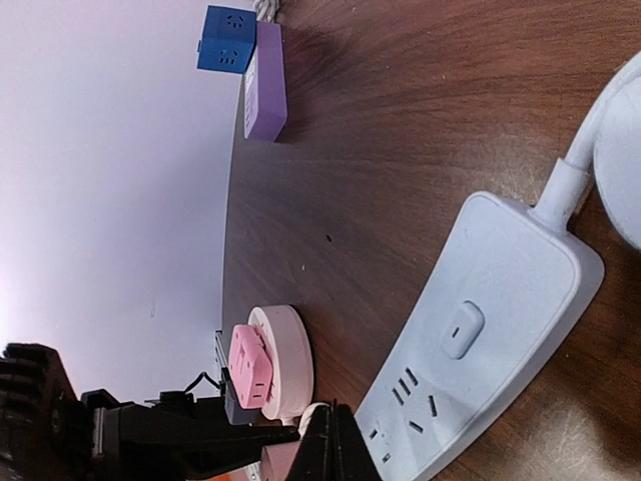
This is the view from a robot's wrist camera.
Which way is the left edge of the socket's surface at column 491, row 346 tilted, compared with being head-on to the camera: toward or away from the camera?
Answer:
away
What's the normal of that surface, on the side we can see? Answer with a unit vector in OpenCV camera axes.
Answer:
[-0.90, -0.03, -0.43]
